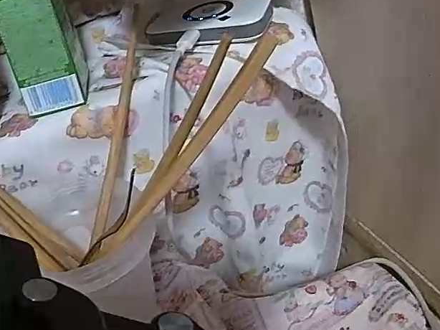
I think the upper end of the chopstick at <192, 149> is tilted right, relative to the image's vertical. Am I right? Yes
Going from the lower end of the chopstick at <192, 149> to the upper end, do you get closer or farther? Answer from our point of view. Closer
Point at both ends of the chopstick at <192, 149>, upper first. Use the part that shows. <272, 35> and <100, 254>
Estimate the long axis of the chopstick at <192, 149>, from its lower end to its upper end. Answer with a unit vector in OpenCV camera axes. (0.57, -0.61, -0.55)
